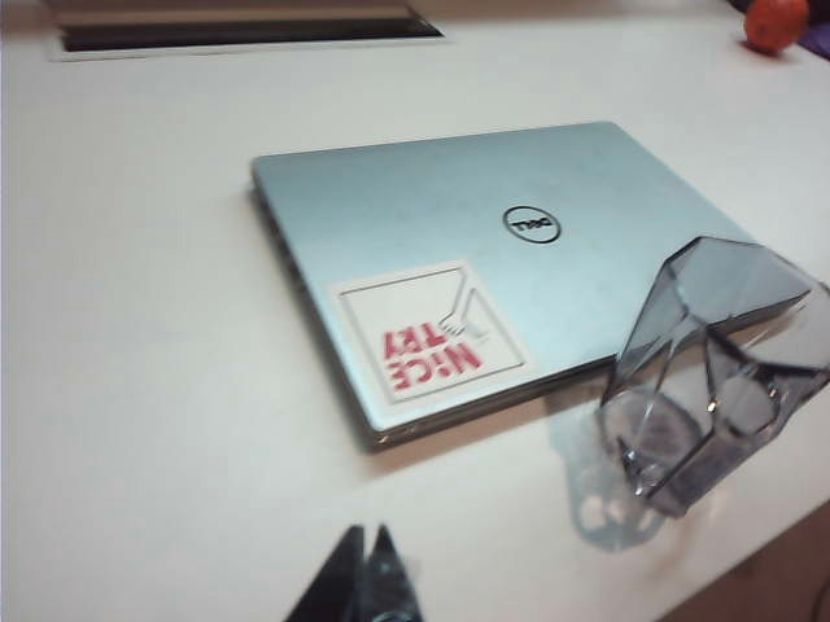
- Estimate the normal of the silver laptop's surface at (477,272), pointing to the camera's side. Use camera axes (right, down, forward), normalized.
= (0.16, -0.69, -0.71)
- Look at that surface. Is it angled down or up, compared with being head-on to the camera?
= up
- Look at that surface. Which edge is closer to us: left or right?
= left
